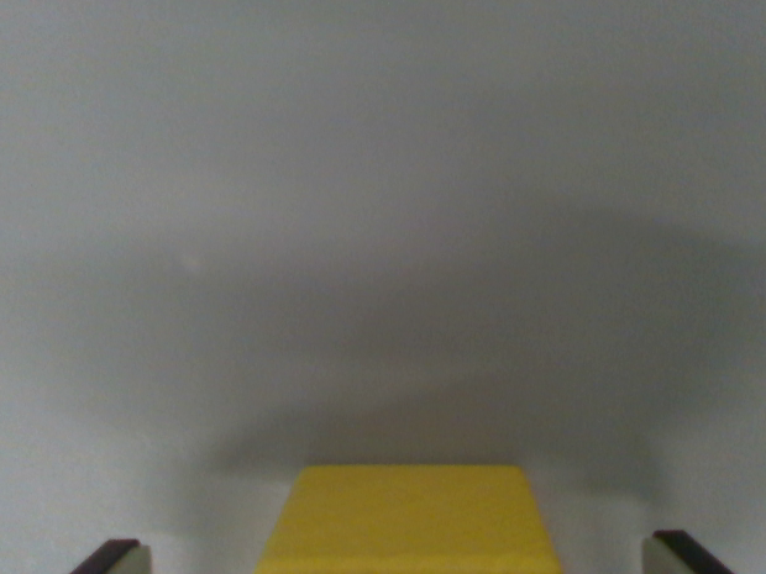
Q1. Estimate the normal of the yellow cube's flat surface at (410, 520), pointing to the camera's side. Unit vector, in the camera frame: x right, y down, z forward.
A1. [0.01, -0.99, -0.13]

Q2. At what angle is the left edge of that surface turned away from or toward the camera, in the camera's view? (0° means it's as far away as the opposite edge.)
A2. 2 degrees toward

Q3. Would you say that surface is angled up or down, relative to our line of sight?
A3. Up

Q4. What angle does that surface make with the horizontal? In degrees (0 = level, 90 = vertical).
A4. 87 degrees

